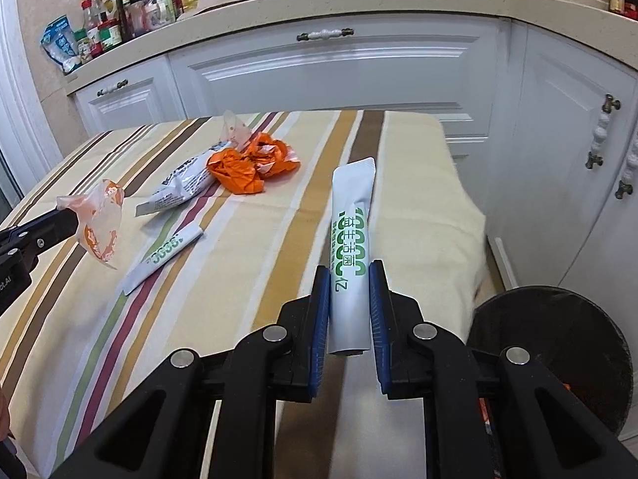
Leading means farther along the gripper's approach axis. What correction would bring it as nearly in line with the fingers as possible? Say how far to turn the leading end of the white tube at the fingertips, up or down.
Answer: Turn it 30 degrees down.
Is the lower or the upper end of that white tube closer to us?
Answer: Lower.
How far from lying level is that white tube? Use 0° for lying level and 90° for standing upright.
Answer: 6 degrees.
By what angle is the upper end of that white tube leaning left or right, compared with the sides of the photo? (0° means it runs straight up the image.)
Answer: 1 degree right.
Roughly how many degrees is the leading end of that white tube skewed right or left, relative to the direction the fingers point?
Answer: 2 degrees right.
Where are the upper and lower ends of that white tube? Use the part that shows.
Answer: (352, 156) and (347, 354)
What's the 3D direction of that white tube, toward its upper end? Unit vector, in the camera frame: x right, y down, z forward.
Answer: x=0.09, y=-0.79, z=0.60
